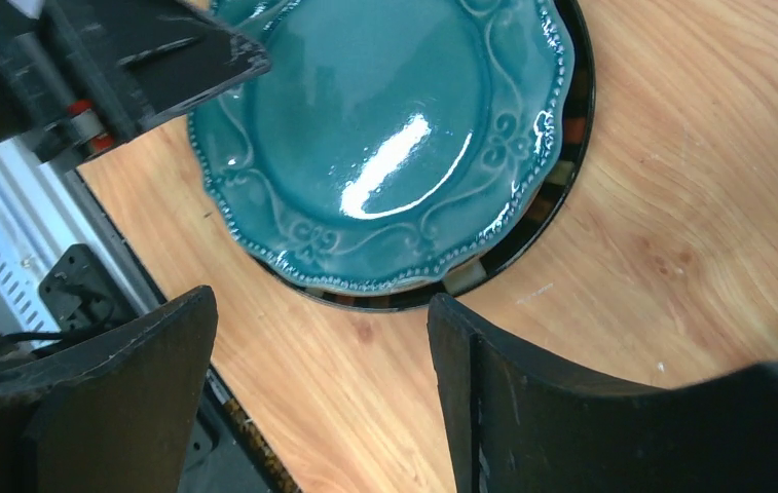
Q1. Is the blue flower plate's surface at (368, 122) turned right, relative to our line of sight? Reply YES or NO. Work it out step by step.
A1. Normal (right, down, forward): (-0.21, 0.10, -0.97)
Result: NO

